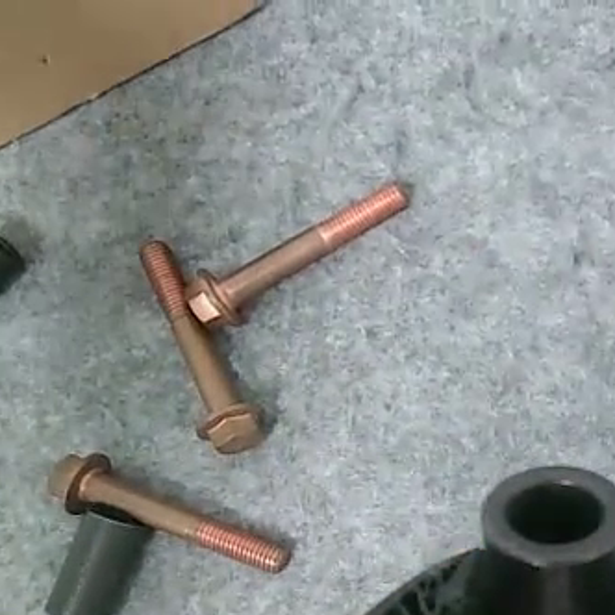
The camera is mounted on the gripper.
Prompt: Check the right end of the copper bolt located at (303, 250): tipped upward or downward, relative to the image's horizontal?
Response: up

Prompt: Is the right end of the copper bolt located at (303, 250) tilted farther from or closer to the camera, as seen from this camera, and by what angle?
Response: closer by 3 degrees

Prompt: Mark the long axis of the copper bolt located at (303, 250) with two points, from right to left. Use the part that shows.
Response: (407, 189) and (193, 314)

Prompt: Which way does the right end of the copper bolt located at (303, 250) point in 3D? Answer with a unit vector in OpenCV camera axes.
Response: (0.84, -0.54, -0.09)

